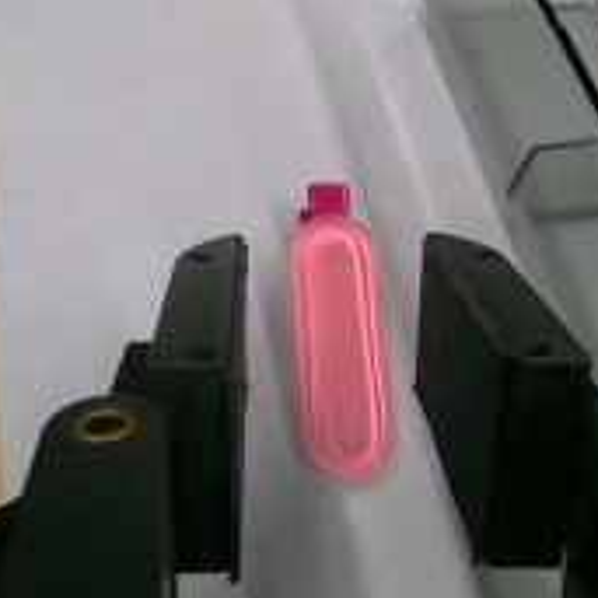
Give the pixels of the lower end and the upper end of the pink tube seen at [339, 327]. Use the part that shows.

[356, 477] and [323, 182]

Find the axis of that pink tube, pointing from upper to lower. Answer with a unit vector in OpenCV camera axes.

(0.09, 0.97, -0.22)

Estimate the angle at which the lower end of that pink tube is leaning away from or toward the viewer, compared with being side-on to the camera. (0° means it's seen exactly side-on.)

toward by 11 deg

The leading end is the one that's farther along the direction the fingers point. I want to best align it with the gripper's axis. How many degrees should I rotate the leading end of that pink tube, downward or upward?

turn it down by 55 deg

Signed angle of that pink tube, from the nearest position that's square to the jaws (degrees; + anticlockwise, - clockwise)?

6

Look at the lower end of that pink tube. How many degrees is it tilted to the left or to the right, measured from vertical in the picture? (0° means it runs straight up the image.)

right by 6 deg

